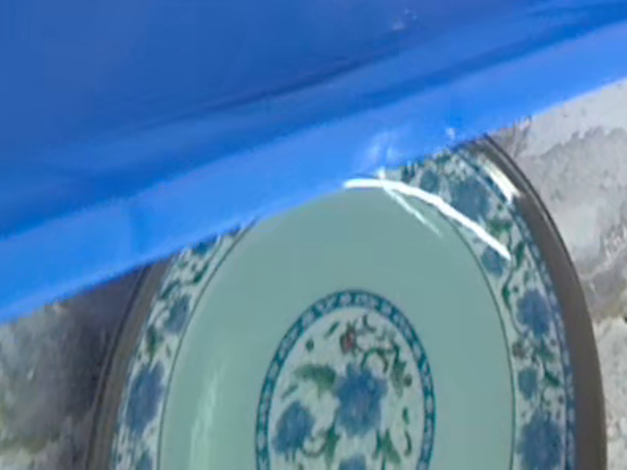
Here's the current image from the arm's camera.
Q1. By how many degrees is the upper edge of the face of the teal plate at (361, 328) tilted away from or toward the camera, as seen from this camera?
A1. 9° toward the camera.

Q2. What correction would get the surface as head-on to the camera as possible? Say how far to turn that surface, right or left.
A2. Turn it 30° left.

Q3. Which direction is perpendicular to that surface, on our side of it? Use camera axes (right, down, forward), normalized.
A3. [0.46, 0.10, -0.88]

